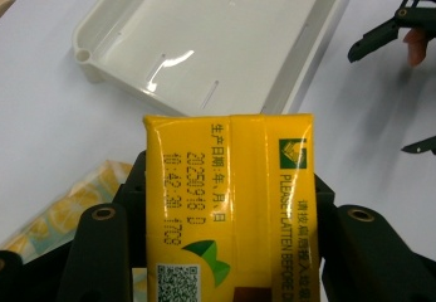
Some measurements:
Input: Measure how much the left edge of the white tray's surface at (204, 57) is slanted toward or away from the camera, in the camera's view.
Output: Toward by 5°
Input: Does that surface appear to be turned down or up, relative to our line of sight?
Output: Up
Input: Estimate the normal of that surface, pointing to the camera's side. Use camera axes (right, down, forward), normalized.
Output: [0.13, -0.28, -0.95]
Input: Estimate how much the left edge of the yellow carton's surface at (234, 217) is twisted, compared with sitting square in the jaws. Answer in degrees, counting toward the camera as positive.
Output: -1
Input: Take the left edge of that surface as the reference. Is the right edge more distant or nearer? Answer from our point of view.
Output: More distant
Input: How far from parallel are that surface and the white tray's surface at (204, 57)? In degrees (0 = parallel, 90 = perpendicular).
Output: 12°
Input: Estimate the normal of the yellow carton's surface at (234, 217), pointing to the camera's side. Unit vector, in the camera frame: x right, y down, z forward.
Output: [0.09, -0.07, -0.99]
